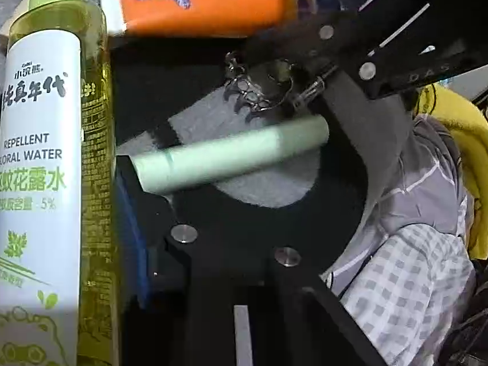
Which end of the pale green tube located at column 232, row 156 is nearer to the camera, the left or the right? Left.
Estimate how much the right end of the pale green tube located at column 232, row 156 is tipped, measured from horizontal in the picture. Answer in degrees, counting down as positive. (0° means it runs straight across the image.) -15
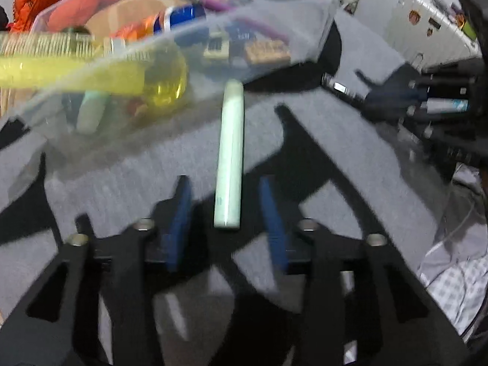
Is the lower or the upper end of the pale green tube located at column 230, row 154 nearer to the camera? Lower.
